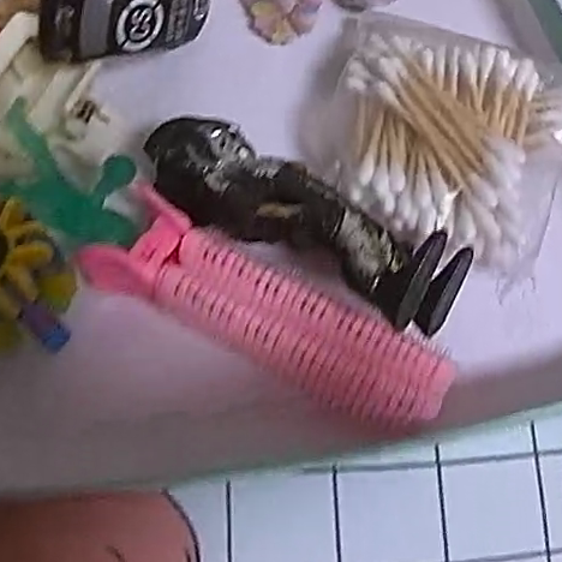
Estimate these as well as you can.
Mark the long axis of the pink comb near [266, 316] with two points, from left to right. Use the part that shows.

[96, 217] and [439, 410]

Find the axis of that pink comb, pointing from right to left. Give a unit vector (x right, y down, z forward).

x=-0.86, y=-0.47, z=0.22

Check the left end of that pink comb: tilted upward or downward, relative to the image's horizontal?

Up.

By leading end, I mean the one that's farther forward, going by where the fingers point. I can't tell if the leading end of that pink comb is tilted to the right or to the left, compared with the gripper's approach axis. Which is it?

Left.

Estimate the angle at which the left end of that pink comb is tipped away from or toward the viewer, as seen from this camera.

13 degrees away.

